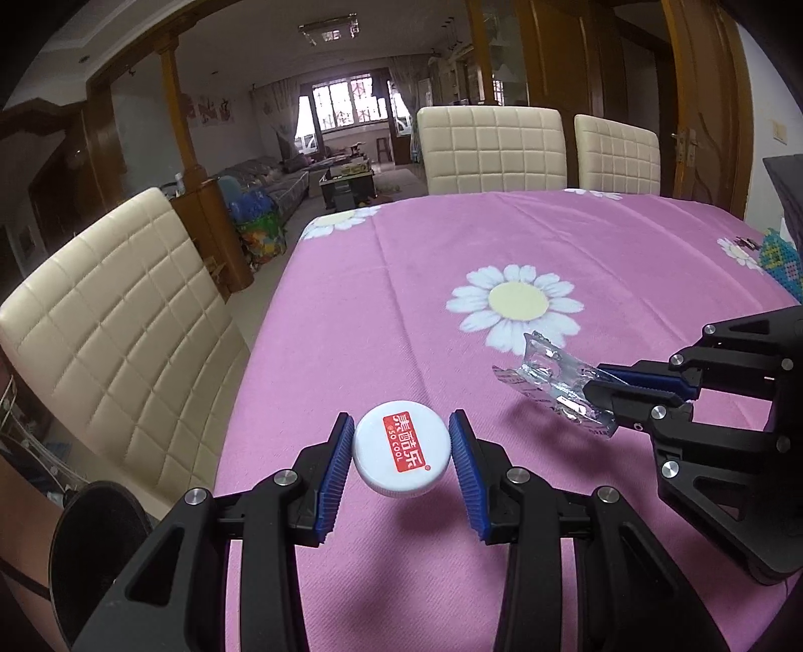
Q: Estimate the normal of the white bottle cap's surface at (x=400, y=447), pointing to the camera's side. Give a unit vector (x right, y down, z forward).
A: (-0.03, -0.67, -0.74)
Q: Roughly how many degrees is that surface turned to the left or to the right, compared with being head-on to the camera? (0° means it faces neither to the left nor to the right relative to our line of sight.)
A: 2° left
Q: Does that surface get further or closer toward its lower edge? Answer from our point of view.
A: Closer
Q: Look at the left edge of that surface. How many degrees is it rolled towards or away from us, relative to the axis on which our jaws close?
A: 2° away
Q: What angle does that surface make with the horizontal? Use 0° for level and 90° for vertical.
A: 11°
